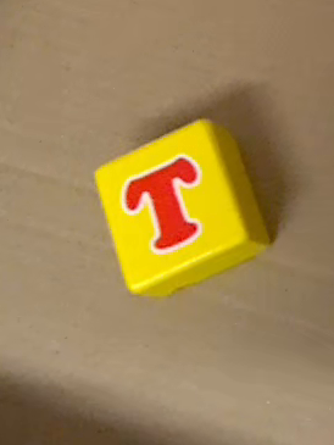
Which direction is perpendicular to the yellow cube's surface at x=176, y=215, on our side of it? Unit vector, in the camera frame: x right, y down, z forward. x=-0.39, y=-0.13, z=-0.91
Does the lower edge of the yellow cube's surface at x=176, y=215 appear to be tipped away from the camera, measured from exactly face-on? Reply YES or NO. NO
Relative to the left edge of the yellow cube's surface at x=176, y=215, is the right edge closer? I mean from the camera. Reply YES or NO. YES
